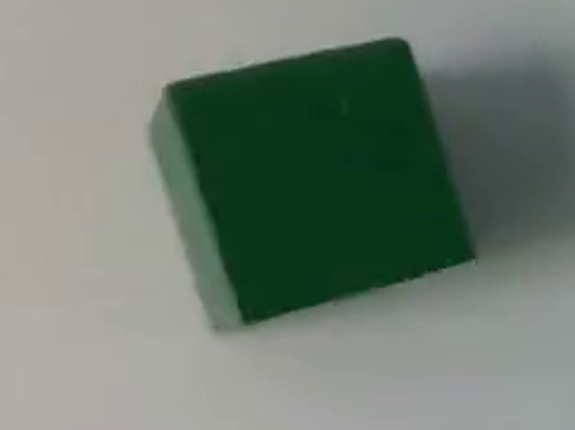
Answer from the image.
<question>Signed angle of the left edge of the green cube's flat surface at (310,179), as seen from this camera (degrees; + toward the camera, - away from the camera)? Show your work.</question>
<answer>Normal (right, down, forward): [0.15, -0.17, -0.97]
Result: 10</answer>
